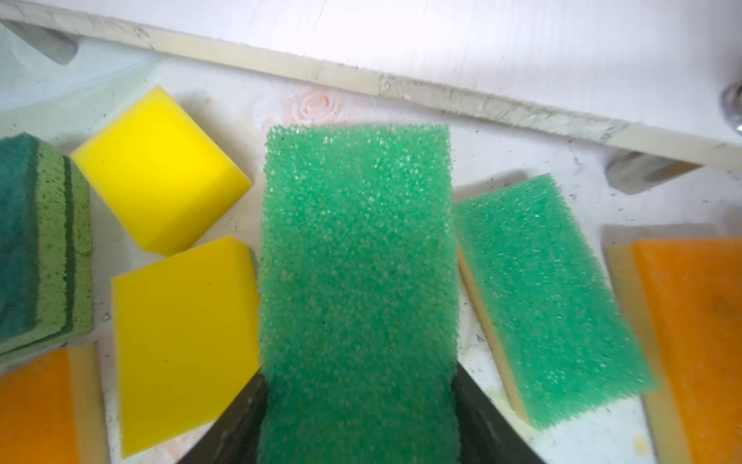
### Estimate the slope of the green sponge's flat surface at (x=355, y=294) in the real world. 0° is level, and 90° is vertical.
3 degrees

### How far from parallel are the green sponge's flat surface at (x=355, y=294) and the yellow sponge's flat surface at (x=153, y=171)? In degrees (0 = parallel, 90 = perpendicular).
5 degrees

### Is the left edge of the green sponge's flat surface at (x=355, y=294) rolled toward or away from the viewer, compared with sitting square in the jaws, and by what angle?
2 degrees toward

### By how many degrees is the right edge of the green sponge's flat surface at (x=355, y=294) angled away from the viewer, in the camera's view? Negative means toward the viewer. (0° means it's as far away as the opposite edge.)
1

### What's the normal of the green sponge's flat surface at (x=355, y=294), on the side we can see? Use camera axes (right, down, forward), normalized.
(0.08, -0.21, -0.97)

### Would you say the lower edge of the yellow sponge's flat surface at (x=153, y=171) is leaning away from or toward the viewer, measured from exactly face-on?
toward

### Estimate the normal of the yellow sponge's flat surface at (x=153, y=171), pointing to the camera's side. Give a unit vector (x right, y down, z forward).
(0.00, -0.24, -0.97)

